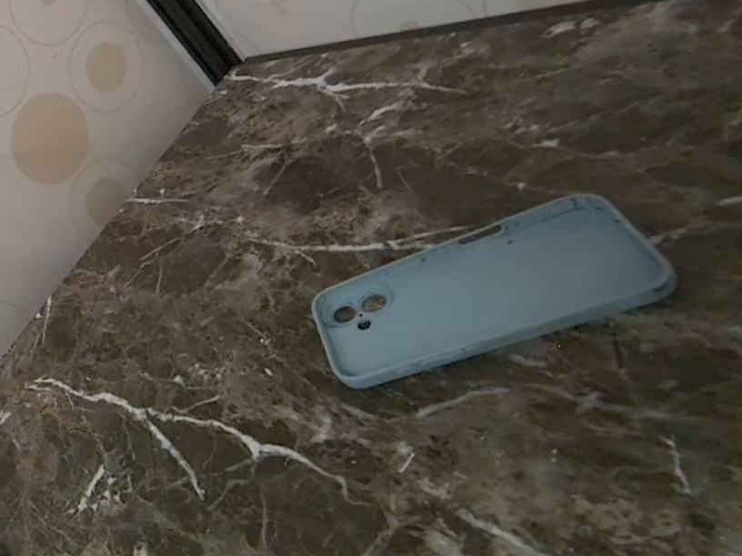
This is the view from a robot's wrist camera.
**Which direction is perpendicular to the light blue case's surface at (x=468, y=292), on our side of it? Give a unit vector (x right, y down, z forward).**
(-0.39, -0.62, -0.68)

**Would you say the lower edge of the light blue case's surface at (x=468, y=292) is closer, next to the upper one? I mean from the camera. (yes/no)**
Yes

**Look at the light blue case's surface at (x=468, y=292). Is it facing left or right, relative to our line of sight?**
Left

